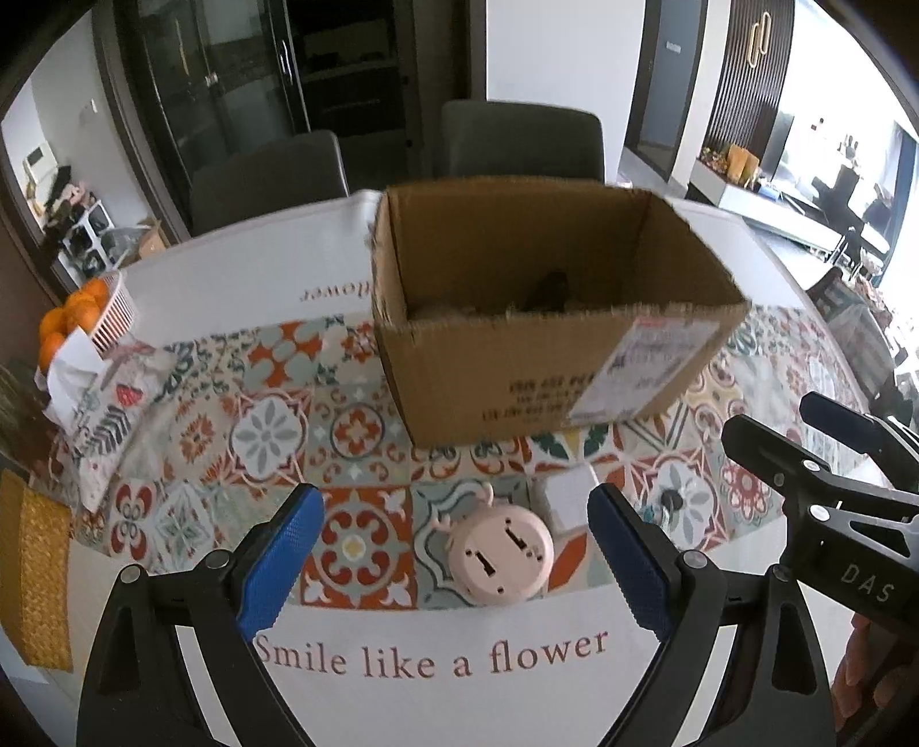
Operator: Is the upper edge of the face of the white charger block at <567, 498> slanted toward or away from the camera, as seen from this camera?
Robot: Away.
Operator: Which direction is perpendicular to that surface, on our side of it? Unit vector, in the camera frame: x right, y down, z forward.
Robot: (0.01, -0.53, -0.85)
